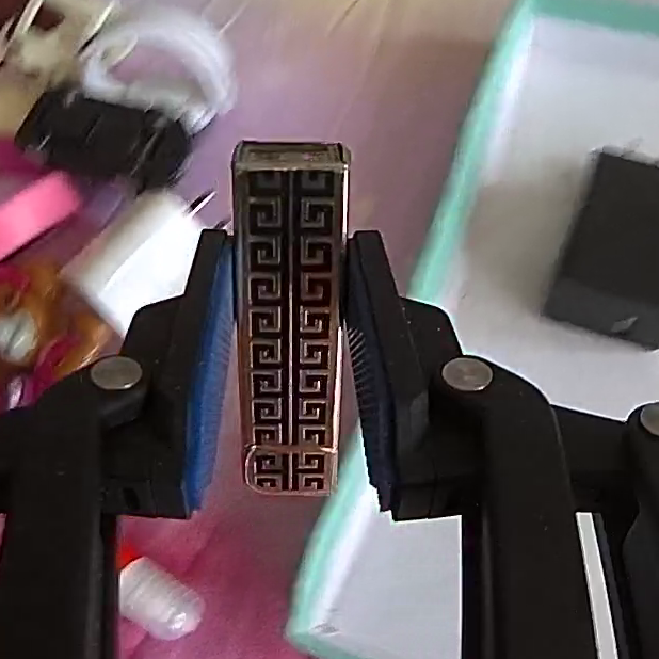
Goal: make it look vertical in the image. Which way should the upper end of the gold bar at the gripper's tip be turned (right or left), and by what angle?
0 degrees
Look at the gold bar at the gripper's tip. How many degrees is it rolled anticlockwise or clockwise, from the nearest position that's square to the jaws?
anticlockwise by 1 degree
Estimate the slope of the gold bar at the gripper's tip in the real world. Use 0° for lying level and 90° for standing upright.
54 degrees
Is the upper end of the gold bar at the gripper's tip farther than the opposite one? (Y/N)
N
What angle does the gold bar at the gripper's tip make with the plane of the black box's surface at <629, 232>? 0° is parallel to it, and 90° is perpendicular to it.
57 degrees
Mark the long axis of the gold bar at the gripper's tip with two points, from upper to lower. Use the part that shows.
<286, 143> and <289, 494>
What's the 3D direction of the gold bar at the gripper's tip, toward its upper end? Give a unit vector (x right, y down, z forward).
x=0.02, y=-0.83, z=-0.56
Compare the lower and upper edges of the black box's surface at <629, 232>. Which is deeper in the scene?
the upper edge
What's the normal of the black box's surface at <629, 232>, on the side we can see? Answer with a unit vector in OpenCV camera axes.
x=-0.15, y=-0.40, z=-0.90
